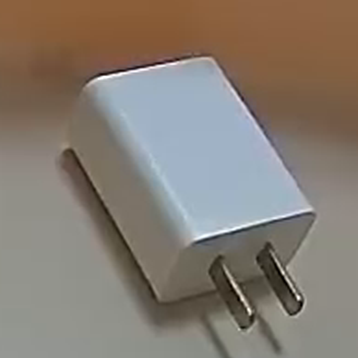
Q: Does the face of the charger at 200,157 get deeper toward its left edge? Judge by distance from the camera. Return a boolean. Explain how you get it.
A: Normal (right, down, forward): x=0.26, y=-0.61, z=-0.75
Result: False
